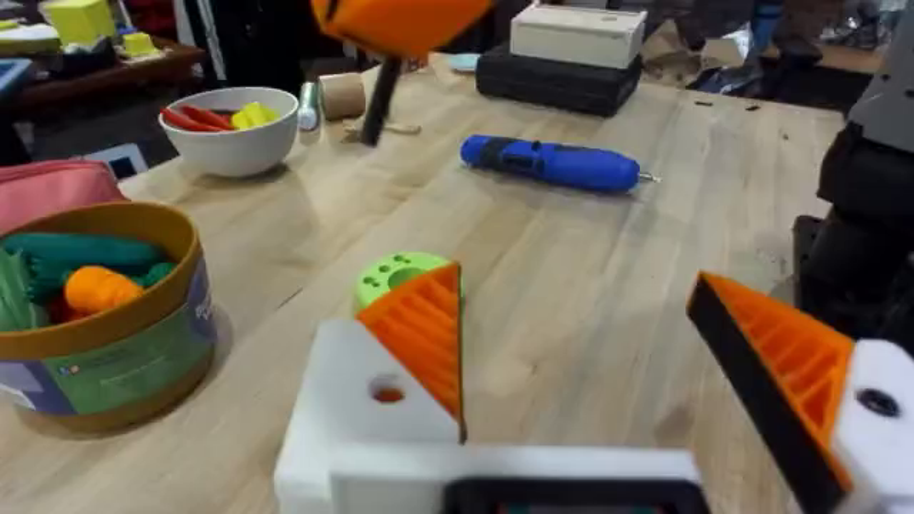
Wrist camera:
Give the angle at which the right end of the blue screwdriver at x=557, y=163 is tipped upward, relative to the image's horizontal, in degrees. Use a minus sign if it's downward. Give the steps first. Ends: right x=658, y=181; left x=461, y=146
Result: -10
